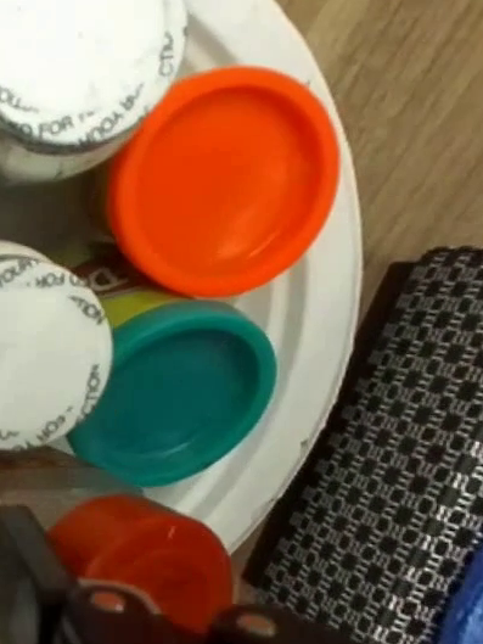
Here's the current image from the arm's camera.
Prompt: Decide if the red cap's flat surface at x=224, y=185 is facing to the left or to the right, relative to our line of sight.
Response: right

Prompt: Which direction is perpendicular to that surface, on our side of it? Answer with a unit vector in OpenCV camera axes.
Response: [0.52, 0.19, -0.84]

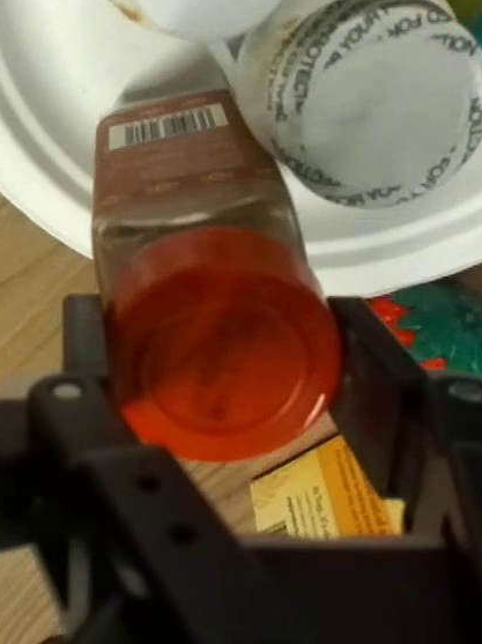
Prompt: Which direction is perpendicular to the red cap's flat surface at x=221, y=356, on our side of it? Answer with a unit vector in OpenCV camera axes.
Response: [0.08, 0.33, -0.94]

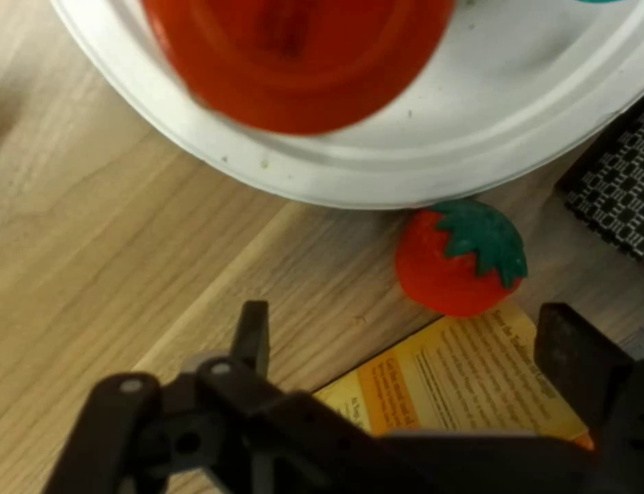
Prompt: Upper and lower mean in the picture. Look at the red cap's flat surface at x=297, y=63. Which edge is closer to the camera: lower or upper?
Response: upper

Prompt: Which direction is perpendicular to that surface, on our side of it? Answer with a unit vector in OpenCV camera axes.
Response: [0.08, 0.51, -0.86]

